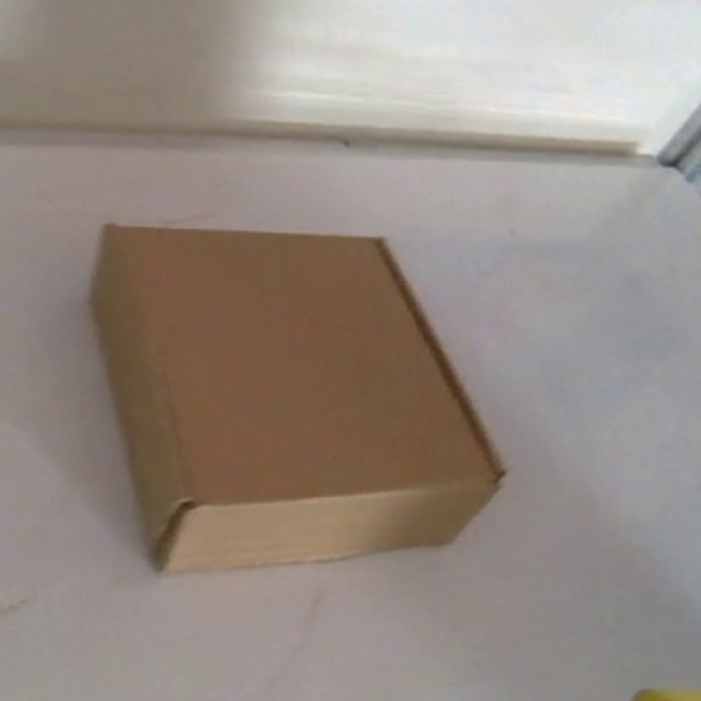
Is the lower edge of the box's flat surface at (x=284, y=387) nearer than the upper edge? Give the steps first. Normal (right, down, forward): (0.41, -0.64, -0.65)
Result: yes
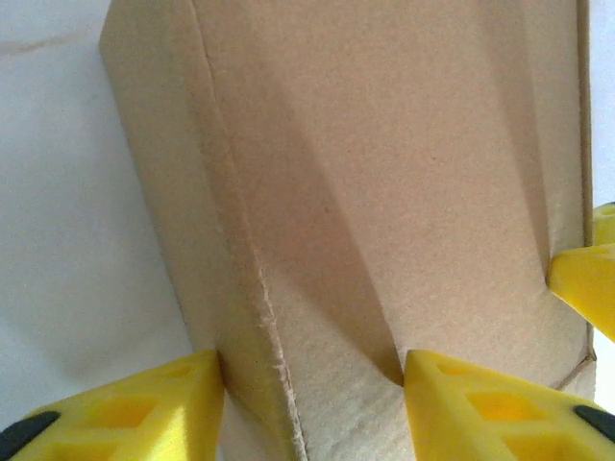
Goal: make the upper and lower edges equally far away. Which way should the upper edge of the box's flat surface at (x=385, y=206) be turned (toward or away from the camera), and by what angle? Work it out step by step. Normal (right, down, forward): (0.56, 0.10, -0.82)
Result: turn it away from the camera by 4°
